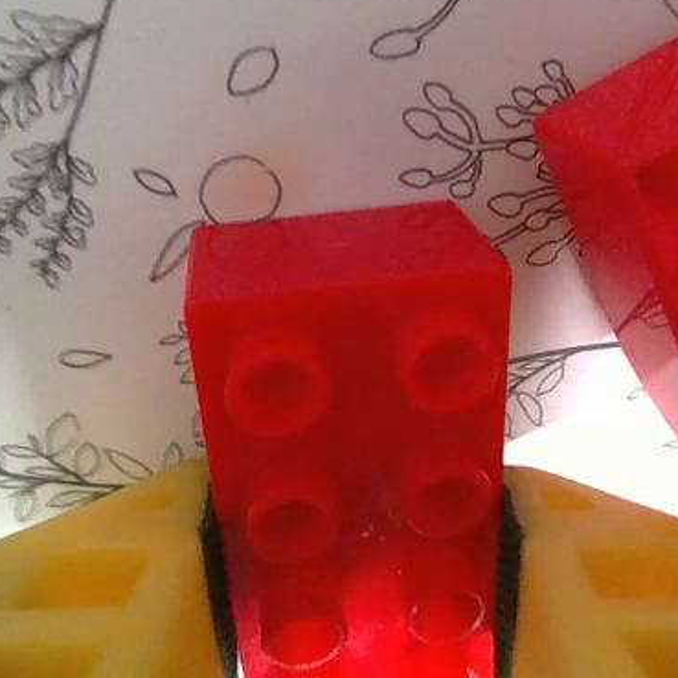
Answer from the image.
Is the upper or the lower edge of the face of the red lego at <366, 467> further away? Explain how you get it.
Normal (right, down, forward): (0.10, 0.48, -0.87)
Result: lower
